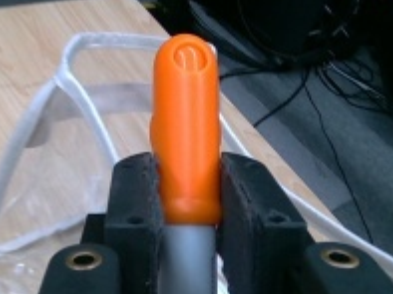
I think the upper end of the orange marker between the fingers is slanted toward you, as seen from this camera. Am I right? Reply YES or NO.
NO
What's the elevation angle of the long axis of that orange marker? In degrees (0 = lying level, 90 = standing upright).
24 degrees.
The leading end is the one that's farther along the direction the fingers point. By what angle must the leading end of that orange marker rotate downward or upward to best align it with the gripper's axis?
Turn it 56 degrees down.
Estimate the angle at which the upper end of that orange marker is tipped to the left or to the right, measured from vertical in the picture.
1 degree left.
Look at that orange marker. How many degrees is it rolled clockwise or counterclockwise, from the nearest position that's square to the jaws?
0 degrees.
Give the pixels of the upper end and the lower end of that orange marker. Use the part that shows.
x=185, y=34 and x=188, y=223
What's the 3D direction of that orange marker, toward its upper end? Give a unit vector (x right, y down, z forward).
[-0.02, -0.95, 0.30]
